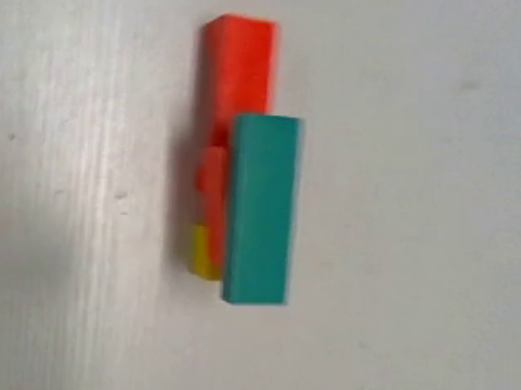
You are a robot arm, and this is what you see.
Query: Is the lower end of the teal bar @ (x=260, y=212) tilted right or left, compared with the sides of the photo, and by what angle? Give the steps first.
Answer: Ends: lower (x=253, y=305); upper (x=267, y=115)
Result: 4 degrees left
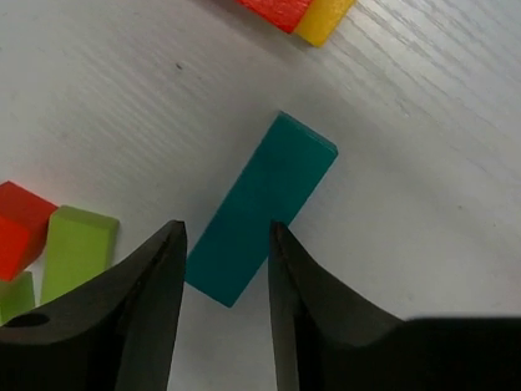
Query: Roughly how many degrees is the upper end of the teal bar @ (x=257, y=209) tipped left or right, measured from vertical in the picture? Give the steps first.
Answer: Ends: upper (x=311, y=129); lower (x=201, y=291)
Result: 34 degrees right
